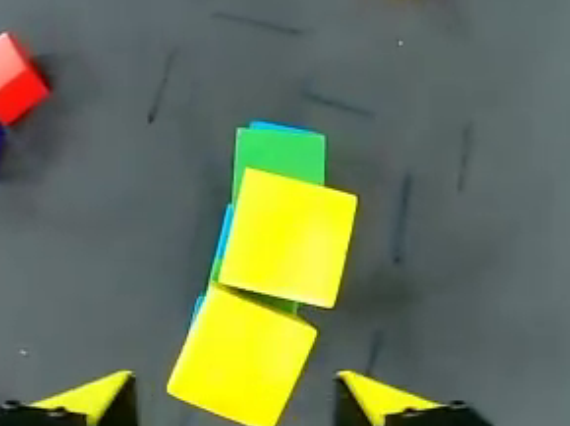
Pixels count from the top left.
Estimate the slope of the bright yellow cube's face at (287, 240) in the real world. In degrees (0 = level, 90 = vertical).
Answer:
1 degree
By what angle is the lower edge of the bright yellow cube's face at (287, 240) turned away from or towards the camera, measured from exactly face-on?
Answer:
towards by 3 degrees
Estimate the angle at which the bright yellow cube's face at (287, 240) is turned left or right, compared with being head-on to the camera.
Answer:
right by 8 degrees
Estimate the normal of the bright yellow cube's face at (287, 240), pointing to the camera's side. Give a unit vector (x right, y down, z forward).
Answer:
[0.14, -0.11, -0.98]
